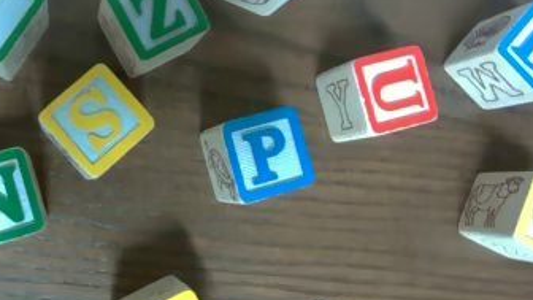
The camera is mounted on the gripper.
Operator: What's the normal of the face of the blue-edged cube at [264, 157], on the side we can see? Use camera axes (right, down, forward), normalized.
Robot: [0.38, -0.08, -0.92]
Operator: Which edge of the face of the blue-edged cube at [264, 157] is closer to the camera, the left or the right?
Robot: the left edge
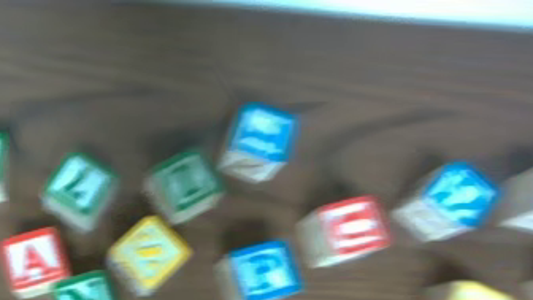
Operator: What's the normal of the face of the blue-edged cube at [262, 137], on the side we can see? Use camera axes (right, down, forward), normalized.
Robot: [0.30, -0.41, -0.86]
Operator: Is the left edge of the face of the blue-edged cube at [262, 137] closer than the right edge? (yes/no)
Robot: yes
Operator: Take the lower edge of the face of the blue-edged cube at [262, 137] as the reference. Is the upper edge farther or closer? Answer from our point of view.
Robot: farther
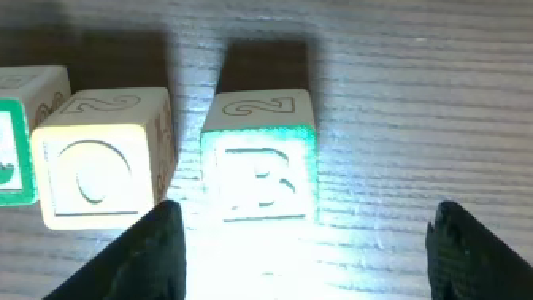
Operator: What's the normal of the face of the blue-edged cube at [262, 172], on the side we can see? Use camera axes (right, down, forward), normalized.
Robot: [0.00, 0.40, -0.92]
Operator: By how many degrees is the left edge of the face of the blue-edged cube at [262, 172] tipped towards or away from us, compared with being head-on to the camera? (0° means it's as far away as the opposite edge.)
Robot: 0°
